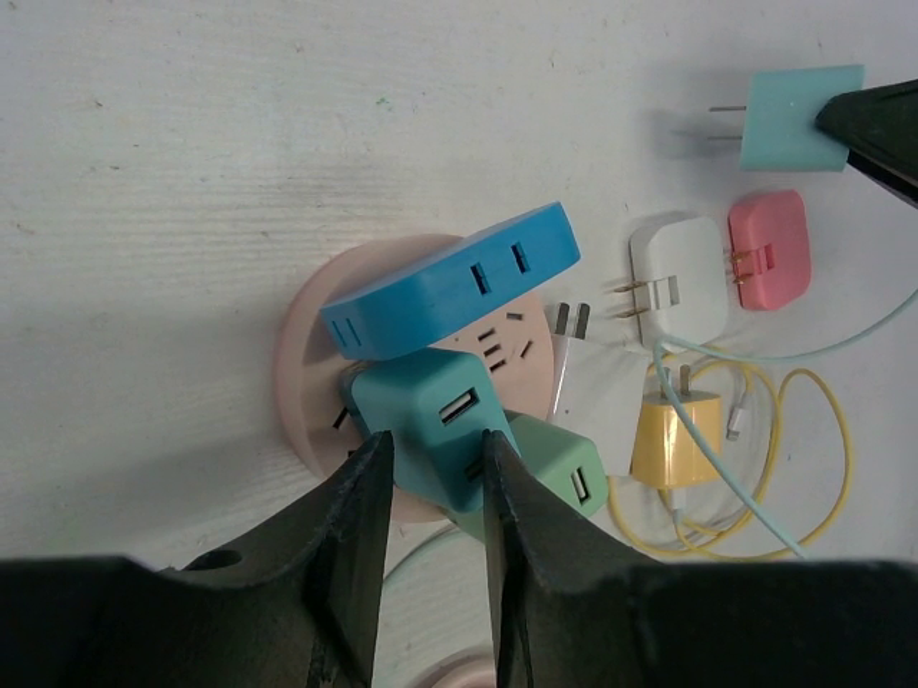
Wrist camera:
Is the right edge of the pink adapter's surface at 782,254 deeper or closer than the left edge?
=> deeper
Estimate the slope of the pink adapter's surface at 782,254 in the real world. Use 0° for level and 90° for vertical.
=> 3 degrees
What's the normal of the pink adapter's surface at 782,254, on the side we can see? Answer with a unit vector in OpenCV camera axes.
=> (0.47, 0.08, -0.88)
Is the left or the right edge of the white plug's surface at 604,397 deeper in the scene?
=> the right edge
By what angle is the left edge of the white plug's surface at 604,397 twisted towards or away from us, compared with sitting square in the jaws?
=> towards us by 32 degrees
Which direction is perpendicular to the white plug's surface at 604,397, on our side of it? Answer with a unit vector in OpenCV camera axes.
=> (0.52, 0.07, -0.85)
